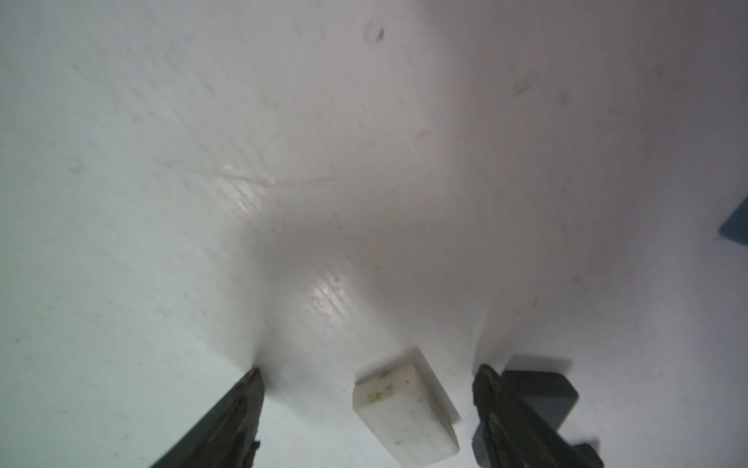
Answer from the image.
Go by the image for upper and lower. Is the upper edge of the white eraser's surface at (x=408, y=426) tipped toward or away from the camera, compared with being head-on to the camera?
Toward
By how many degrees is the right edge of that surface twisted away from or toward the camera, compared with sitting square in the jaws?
5 degrees away
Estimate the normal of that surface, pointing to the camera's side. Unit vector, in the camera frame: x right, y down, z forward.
(0.09, 0.42, -0.90)
